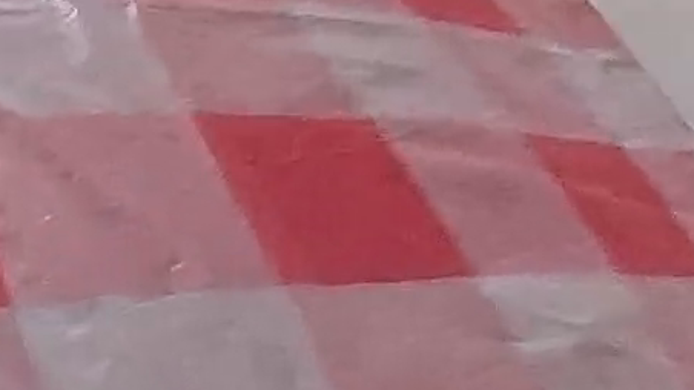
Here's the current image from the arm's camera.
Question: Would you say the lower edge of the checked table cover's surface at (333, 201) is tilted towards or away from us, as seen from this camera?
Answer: towards us

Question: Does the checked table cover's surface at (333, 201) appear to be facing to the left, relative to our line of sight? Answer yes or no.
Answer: no

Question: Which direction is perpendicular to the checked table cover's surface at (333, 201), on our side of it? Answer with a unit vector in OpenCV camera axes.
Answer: x=0.39, y=-0.72, z=-0.57

